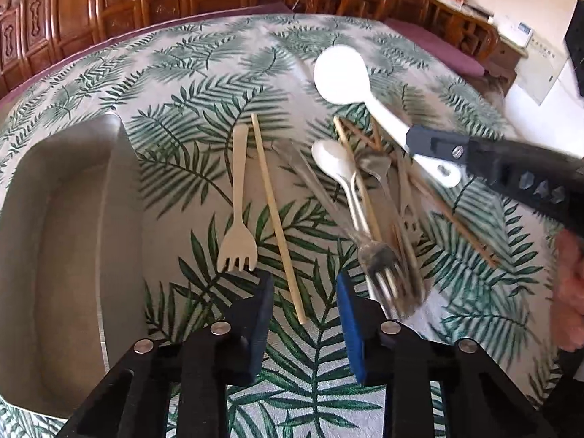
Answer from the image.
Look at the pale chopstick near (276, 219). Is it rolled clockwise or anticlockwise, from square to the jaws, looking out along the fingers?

Anticlockwise.

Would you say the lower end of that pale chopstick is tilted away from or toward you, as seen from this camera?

Toward.

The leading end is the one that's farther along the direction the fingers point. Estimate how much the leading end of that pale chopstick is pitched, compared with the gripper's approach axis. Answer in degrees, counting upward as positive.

44

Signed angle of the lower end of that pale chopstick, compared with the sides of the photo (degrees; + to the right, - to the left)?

14

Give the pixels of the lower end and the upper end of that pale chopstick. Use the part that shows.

(303, 324) and (252, 113)

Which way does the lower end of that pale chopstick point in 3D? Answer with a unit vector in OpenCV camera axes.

(0.23, 0.84, -0.49)

